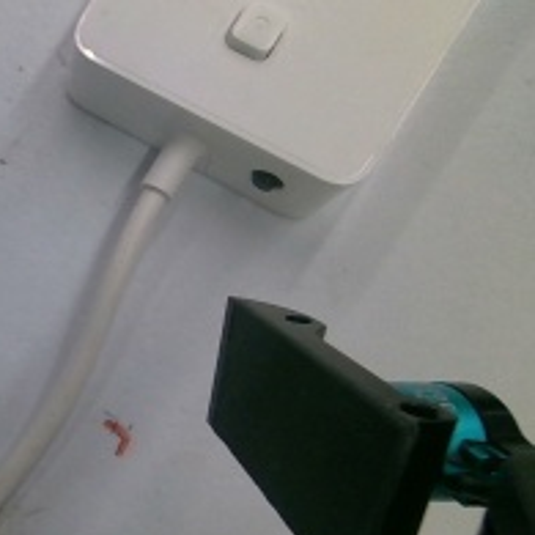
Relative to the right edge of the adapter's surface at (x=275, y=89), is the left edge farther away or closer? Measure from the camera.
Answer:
closer
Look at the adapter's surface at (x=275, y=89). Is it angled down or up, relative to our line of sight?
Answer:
up
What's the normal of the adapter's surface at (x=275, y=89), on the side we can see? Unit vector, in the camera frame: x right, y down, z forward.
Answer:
[0.33, -0.19, -0.92]
